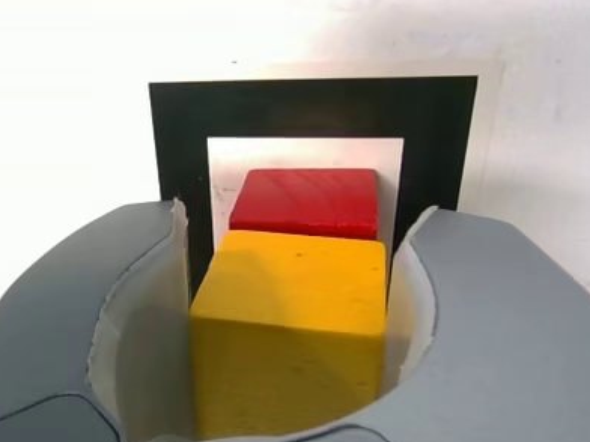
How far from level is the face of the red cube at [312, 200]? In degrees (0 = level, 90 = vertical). 89 degrees
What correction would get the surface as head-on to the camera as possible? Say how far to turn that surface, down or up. turn it down by 67 degrees
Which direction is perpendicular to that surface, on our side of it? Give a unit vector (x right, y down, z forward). (0.01, -0.90, -0.43)
